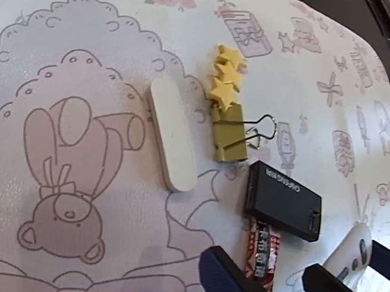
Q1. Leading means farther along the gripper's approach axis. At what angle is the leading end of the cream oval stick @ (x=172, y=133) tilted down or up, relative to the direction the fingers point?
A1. 66 degrees up.

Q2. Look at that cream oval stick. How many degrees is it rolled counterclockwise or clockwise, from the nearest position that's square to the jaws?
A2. 9 degrees counterclockwise.

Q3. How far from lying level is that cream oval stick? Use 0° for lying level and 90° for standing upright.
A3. 0 degrees.

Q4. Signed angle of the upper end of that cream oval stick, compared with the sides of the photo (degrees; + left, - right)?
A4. 12

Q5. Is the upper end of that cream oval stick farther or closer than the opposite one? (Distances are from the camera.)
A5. Farther.

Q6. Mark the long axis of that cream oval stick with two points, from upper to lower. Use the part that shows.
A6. (x=159, y=76) and (x=183, y=191)

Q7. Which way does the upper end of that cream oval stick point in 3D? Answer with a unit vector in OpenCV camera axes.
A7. [-0.20, -0.97, 0.15]

